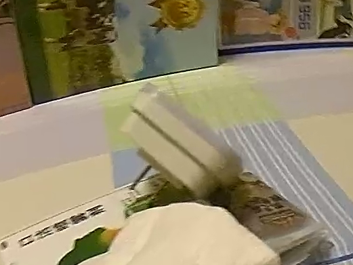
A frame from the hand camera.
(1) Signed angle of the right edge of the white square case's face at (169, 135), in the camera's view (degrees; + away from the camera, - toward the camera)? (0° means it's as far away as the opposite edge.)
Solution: -19
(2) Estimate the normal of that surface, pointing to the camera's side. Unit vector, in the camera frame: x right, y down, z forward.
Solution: [-0.32, -0.06, -0.95]
